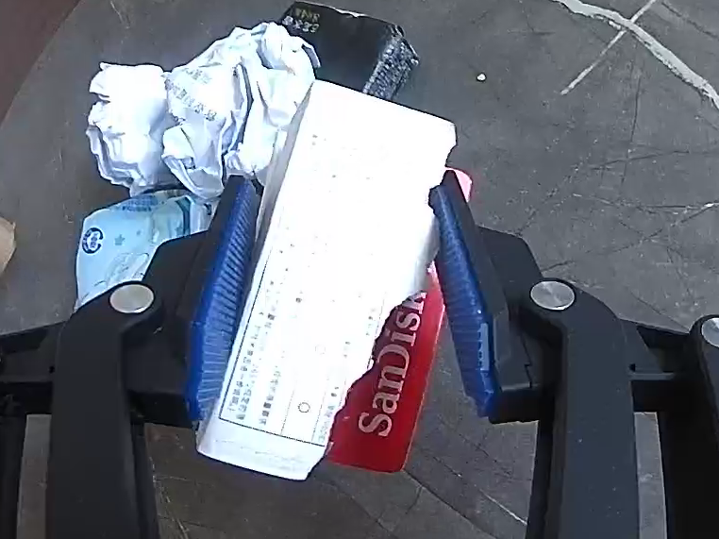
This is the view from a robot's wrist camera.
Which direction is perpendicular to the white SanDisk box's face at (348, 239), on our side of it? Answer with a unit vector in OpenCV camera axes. (0.05, -0.17, -0.98)
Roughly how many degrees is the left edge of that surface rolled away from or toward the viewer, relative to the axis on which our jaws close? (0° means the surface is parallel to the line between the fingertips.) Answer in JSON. {"direction": "toward", "degrees": 1}
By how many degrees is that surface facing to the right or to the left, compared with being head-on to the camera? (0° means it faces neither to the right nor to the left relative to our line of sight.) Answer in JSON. {"direction": "right", "degrees": 2}
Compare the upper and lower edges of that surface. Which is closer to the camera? Lower
